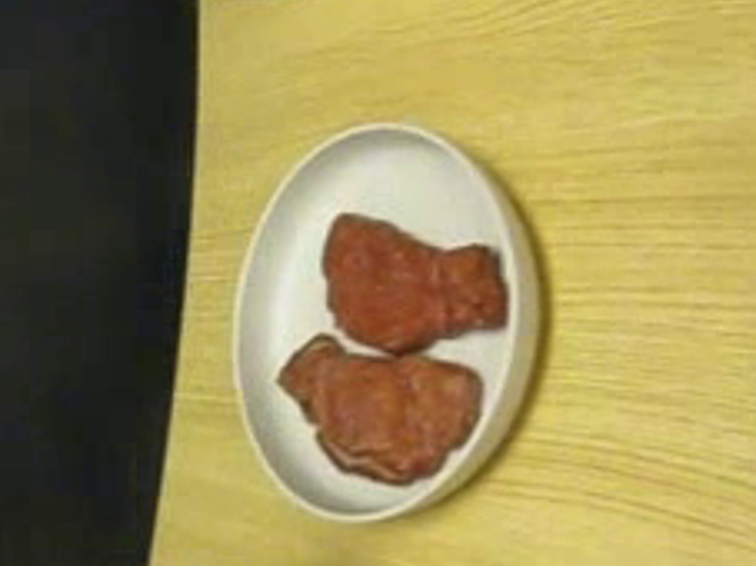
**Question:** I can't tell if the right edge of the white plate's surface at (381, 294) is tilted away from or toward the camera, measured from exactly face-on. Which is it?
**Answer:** Toward.

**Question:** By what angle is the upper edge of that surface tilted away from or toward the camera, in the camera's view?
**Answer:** 14° away.

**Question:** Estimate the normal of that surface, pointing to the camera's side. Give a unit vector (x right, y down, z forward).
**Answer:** [-0.67, -0.19, -0.72]

